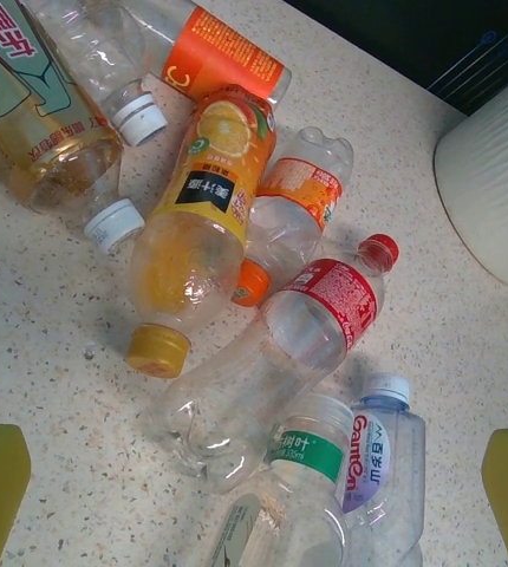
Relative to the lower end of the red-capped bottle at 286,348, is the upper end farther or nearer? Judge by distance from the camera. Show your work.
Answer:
Ends: upper 391,238; lower 178,462
Axis, lower to upper (right, down, forward): (0.61, -0.51, 0.60)
Result: Farther.
